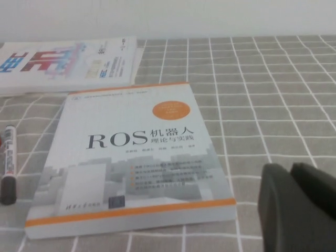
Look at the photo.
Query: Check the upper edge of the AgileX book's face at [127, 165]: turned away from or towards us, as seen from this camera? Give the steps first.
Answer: Normal (right, down, forward): (-0.04, -0.83, -0.55)
Result: Away.
